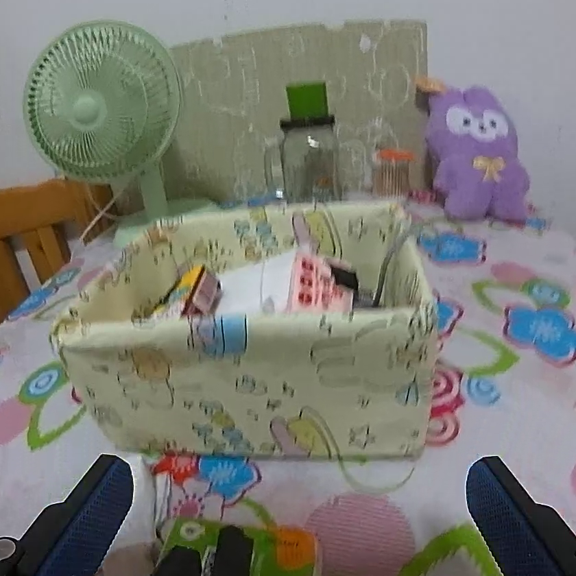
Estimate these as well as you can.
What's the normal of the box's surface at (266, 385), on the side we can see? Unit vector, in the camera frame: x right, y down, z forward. x=-0.10, y=0.50, z=-0.86
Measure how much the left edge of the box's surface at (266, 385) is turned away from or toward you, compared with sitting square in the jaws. Away by 5°.
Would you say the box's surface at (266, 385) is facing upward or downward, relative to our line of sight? Down.
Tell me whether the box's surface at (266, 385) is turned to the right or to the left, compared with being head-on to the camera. Left.
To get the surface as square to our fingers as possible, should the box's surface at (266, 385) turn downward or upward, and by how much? Turn it up by 23°.
